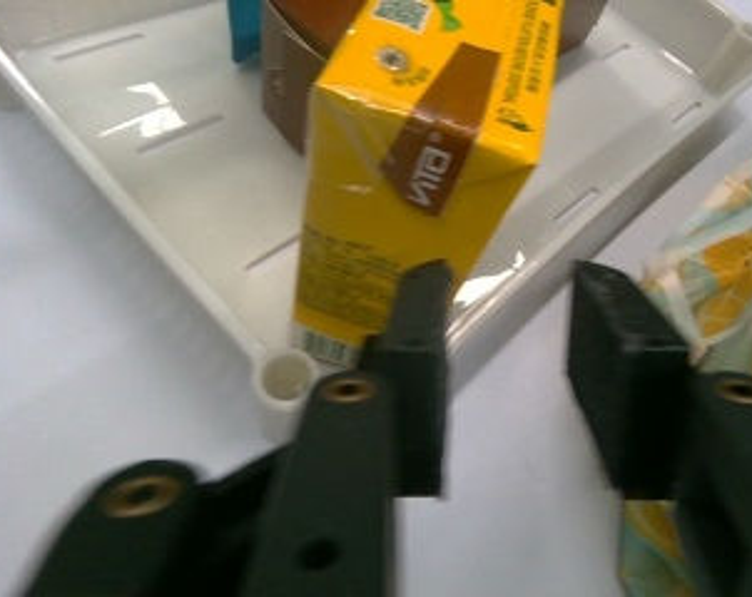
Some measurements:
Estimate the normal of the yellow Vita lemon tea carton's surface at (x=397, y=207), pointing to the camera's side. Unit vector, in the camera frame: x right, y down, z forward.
[-0.20, 0.80, -0.56]
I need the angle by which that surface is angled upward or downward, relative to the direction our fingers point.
35 deg down.
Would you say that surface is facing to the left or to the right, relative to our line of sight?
Left.
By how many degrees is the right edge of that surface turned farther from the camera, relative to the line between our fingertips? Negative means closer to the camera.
-6
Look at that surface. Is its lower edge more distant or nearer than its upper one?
More distant.
